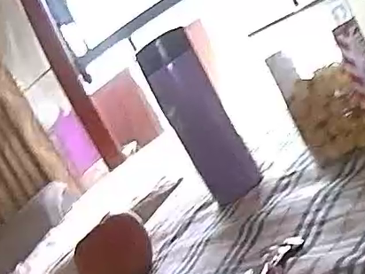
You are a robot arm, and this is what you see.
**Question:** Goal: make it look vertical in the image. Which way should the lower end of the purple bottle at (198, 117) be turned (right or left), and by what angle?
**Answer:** Turn it 27° left

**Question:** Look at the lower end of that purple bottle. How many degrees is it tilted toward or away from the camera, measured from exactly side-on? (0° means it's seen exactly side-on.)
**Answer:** 3° away

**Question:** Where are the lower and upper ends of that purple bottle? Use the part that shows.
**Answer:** (240, 198) and (159, 36)

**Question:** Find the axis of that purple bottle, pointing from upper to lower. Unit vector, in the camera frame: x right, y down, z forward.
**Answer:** (0.50, 0.86, 0.06)

